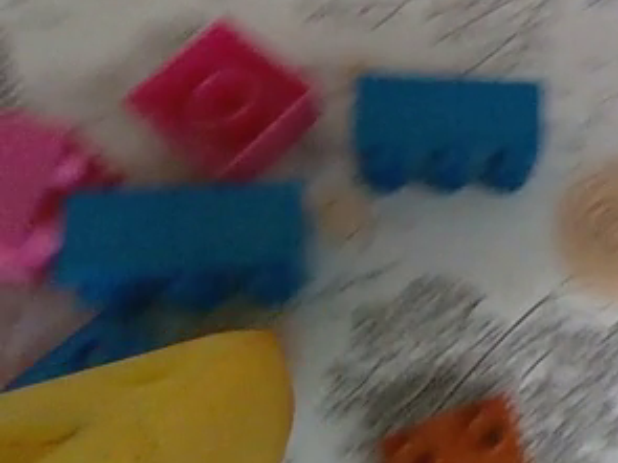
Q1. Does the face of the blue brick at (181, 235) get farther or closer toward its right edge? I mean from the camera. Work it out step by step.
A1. Normal (right, down, forward): [-0.10, -0.21, -0.97]
Result: closer

